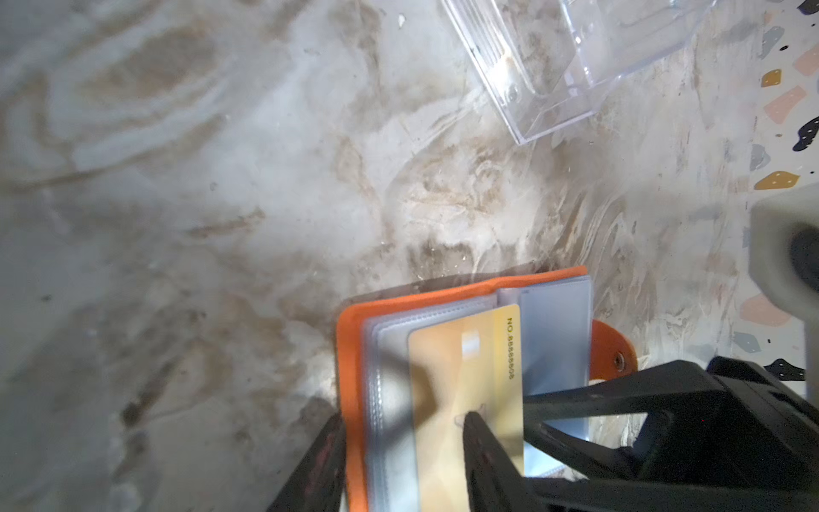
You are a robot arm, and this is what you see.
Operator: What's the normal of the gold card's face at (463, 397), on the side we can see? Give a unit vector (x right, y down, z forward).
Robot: (0.46, 0.02, -0.89)
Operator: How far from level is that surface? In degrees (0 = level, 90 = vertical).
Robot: 6°
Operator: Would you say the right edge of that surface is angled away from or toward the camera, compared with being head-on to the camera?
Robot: away from the camera
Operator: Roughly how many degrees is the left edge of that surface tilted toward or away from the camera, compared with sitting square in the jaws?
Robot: toward the camera by 26°
